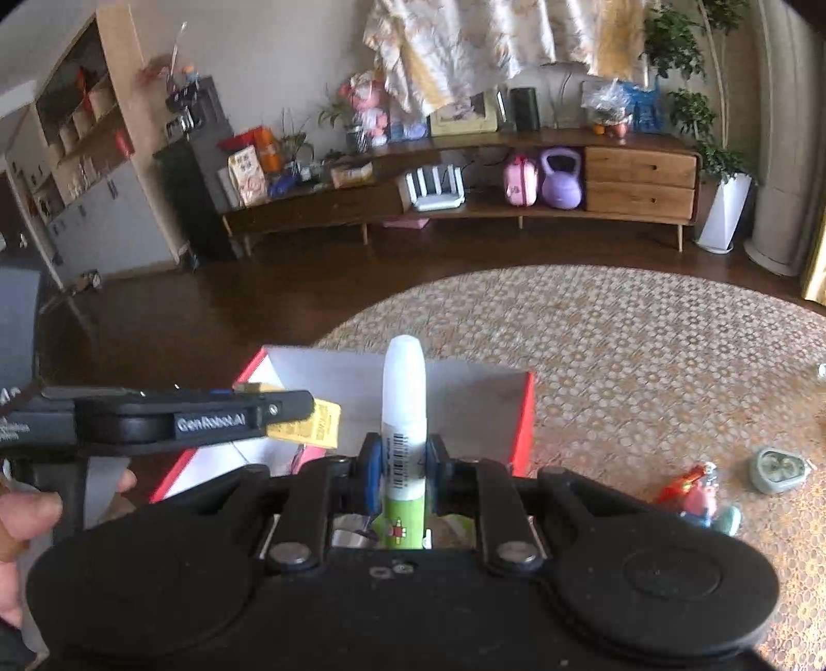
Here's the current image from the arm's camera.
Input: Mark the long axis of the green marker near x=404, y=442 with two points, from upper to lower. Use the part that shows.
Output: x=403, y=335 and x=405, y=549
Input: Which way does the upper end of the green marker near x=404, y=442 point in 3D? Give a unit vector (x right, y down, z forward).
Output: (-0.01, -0.98, 0.22)
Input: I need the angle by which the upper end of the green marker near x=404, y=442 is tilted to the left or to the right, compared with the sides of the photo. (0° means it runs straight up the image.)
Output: to the left by 1°
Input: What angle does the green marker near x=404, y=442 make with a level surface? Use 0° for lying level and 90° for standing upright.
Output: 38°
